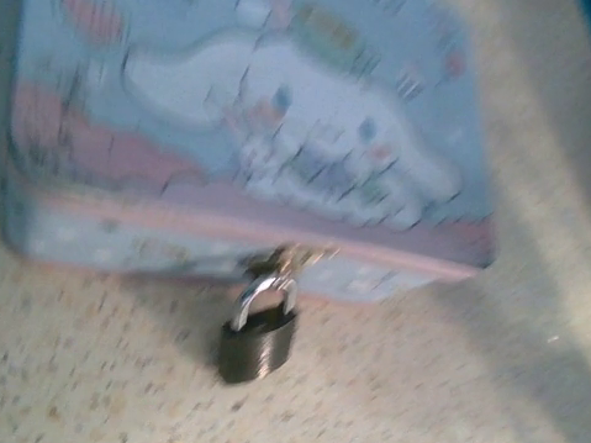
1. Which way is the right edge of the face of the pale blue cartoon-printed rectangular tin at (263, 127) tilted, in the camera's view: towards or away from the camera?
away
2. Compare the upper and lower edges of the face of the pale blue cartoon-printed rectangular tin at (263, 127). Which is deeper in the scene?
upper
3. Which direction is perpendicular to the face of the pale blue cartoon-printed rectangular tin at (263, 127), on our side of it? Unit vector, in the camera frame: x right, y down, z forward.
[0.52, -0.33, -0.79]
